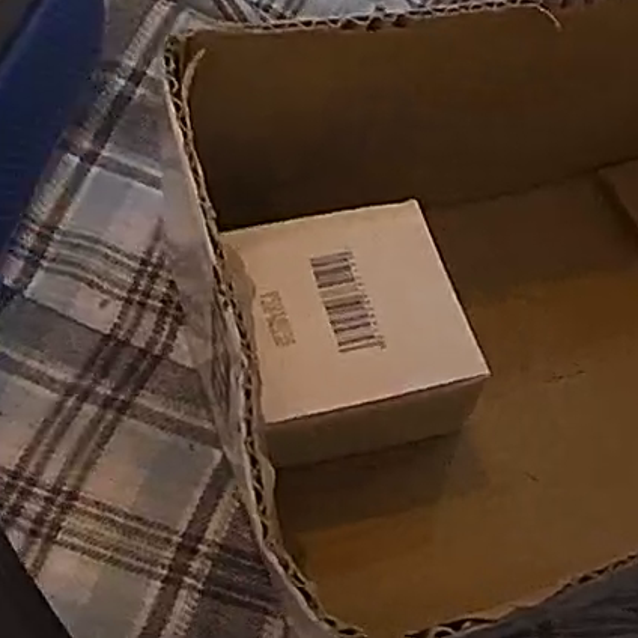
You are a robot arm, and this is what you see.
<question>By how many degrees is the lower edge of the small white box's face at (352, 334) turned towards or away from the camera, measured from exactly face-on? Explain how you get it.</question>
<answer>Normal (right, down, forward): [0.06, -0.39, -0.92]
Result: 22 degrees towards.</answer>
